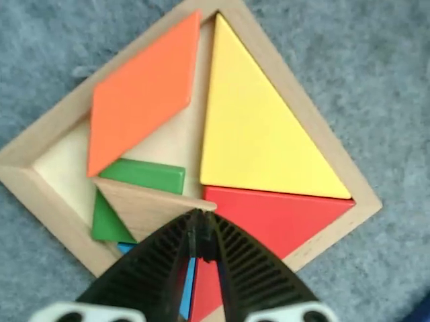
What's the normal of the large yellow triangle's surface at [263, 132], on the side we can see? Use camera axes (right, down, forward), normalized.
x=0.06, y=0.16, z=-0.99
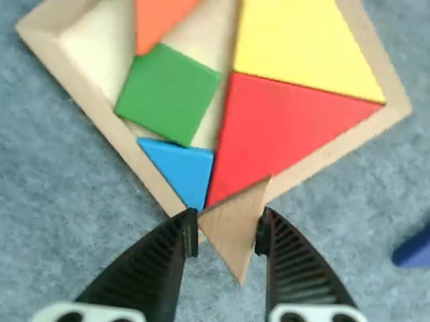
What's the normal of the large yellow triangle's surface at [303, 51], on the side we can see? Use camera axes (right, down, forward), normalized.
x=0.04, y=0.26, z=-0.97
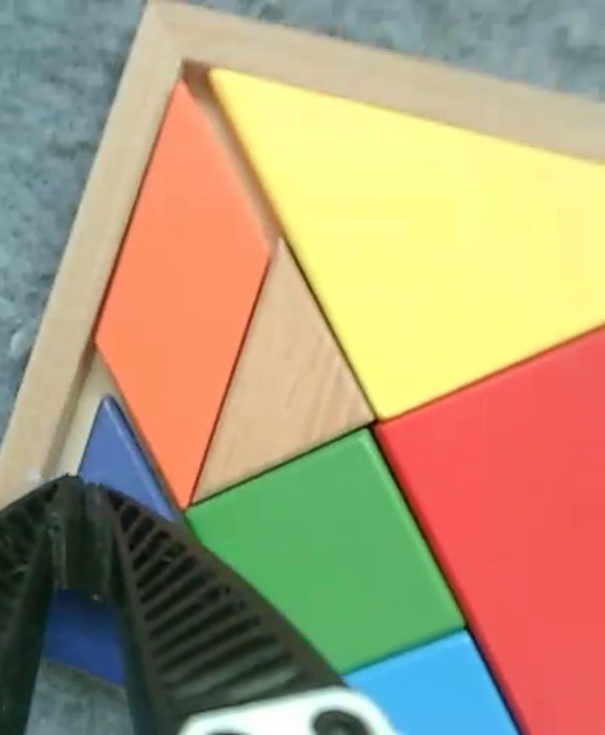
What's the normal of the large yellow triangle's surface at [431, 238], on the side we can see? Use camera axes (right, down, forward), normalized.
x=0.01, y=-0.02, z=-1.00
